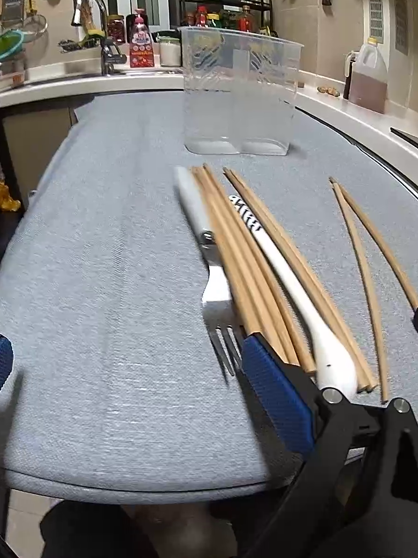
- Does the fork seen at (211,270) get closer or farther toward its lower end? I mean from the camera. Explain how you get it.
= Ends: lower (234,375); upper (181,165)
Axis, upper to lower (right, down, forward): [0.18, 0.75, -0.63]
Result: closer
